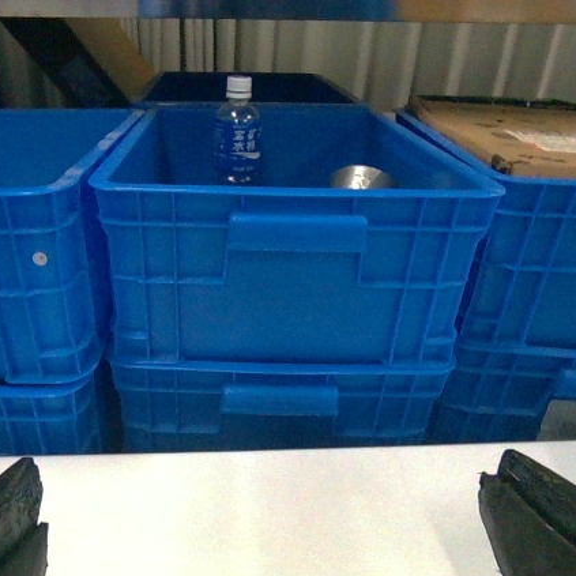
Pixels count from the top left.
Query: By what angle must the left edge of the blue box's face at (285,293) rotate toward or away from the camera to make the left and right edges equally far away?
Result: turn it away from the camera by 6°
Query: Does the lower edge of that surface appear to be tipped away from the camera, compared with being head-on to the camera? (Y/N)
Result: Y
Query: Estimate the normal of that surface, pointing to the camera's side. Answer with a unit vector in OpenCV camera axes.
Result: x=0.10, y=0.47, z=-0.88
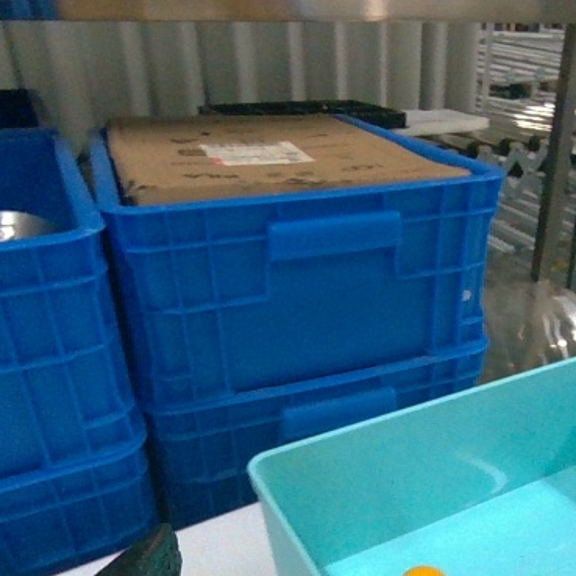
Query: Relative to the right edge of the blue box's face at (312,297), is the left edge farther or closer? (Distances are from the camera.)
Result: closer
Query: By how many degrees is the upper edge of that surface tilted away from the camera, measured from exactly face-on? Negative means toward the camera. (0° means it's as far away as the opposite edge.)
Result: -23
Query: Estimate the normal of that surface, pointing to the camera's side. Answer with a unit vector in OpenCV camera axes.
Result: x=0.30, y=0.36, z=-0.89
